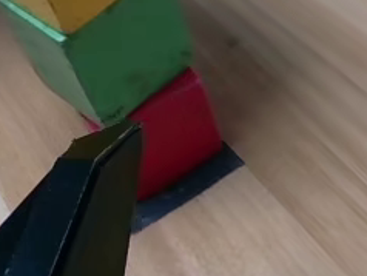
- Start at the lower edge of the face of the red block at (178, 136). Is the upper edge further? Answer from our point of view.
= no
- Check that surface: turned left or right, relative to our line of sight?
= right
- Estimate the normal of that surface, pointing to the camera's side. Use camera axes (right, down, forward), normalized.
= (0.47, 0.53, -0.71)
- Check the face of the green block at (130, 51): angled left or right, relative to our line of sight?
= right
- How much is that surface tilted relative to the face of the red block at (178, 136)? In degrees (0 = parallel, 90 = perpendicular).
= 11°
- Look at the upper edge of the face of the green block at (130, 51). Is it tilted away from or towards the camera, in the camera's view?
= towards the camera
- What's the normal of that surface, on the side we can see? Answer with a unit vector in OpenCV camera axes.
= (0.62, 0.47, -0.63)
